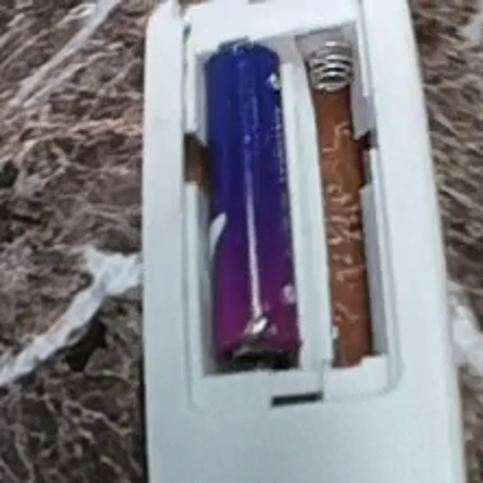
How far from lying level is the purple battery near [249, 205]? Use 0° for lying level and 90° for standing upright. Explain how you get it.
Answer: Ends: upper [239, 44]; lower [261, 366]
Axis, lower to upper (right, down, forward): [-0.06, -0.91, 0.41]
Up: [-0.35, -0.35, -0.87]
Result: 1 deg
